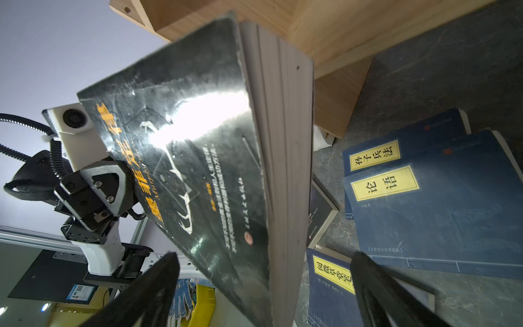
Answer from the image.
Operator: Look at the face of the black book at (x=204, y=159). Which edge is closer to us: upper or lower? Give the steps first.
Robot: Normal (right, down, forward): (-0.59, 0.40, -0.70)
Result: the upper edge
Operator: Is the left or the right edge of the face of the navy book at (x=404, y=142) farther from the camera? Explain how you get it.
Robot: Normal (right, down, forward): (-0.90, -0.20, -0.38)
Result: the left edge
